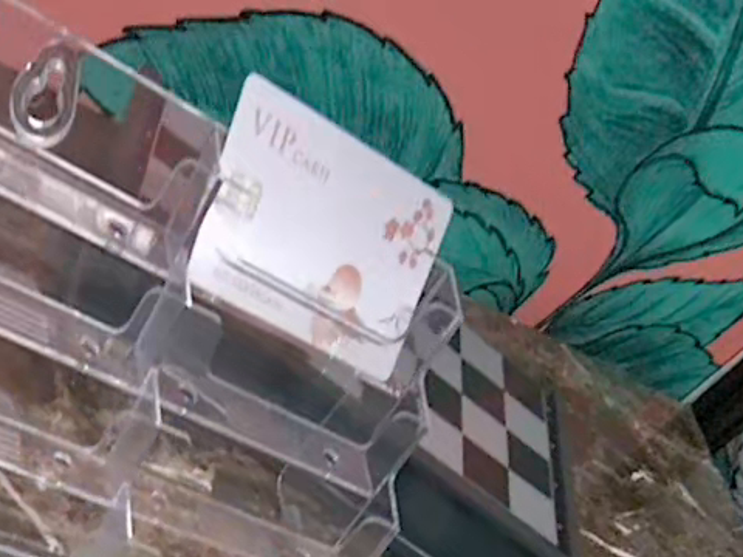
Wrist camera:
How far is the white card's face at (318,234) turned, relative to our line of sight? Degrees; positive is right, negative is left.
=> 32
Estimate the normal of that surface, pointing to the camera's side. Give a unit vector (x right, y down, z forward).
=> [0.57, 0.04, -0.82]
